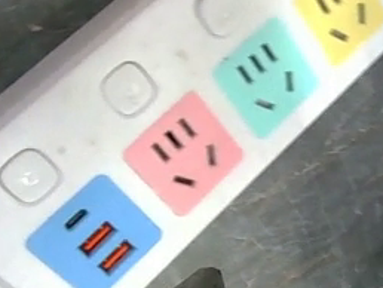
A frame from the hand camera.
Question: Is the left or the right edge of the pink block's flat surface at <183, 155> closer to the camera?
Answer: left

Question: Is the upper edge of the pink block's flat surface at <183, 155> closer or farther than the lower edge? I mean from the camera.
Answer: closer

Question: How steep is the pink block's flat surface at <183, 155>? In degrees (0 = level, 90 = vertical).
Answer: 0°

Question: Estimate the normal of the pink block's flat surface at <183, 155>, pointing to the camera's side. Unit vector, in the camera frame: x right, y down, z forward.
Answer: x=0.40, y=0.20, z=-0.90

